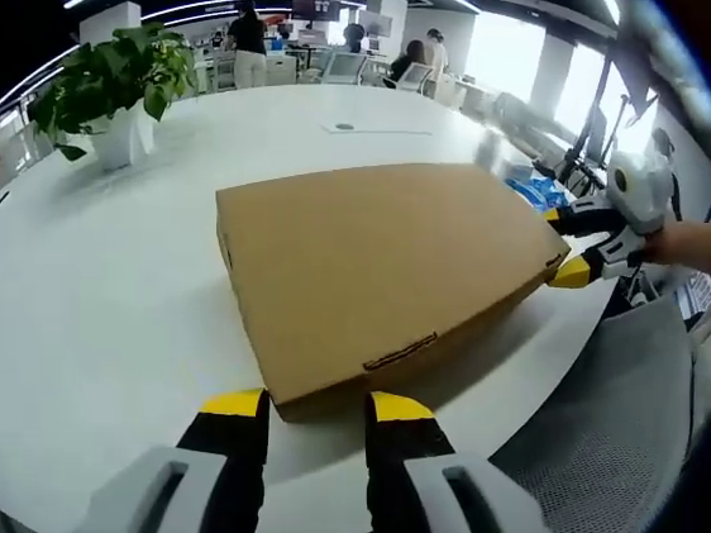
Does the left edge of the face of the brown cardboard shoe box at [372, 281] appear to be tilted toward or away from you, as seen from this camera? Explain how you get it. Normal (right, down, forward): x=0.17, y=-0.63, z=-0.76
Result: toward
